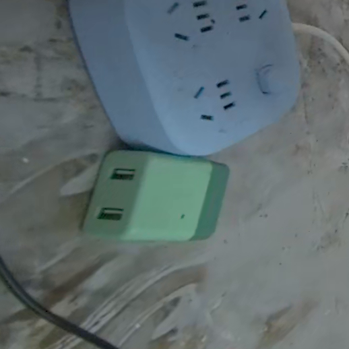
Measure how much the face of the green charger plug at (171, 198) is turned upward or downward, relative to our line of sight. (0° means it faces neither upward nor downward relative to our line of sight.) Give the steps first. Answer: Normal (right, down, forward): (0.62, 0.08, -0.78)
Result: 7 degrees down
